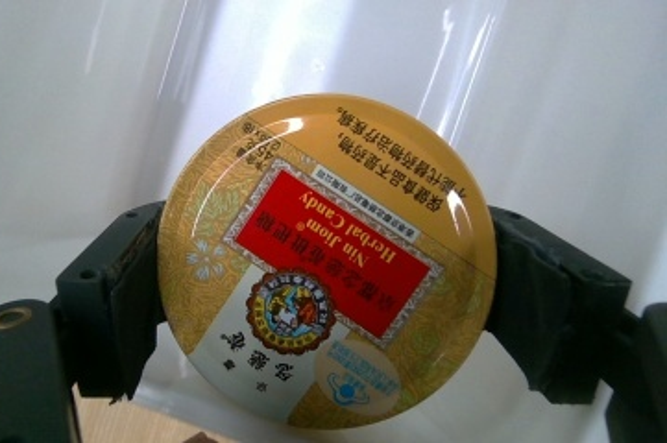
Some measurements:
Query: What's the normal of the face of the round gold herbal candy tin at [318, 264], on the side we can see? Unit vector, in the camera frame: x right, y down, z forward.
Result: [0.05, 0.12, -0.99]
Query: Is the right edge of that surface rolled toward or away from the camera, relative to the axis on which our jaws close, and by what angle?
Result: toward the camera by 5 deg
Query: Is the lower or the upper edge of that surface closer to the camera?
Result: the upper edge
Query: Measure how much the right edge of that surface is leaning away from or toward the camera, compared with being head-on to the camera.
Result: away from the camera by 1 deg
